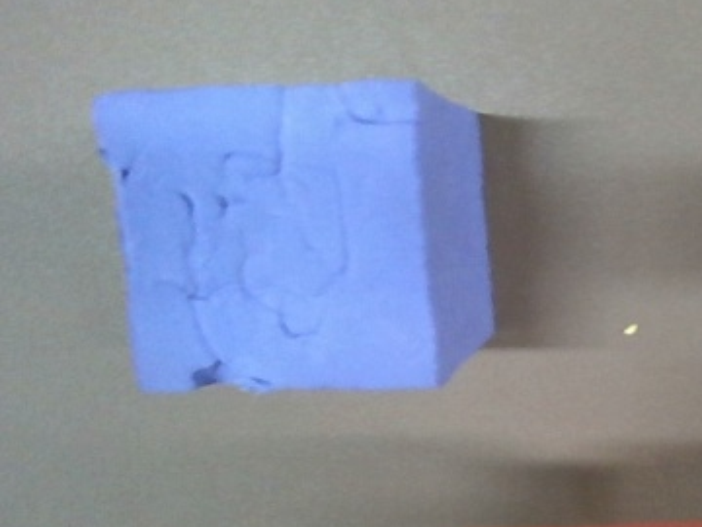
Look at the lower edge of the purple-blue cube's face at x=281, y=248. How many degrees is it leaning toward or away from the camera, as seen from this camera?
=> away by 6°
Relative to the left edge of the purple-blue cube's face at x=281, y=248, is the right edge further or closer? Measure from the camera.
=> closer
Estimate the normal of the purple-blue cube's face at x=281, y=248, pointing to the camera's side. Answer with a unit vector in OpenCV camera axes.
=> (-0.34, 0.11, -0.93)
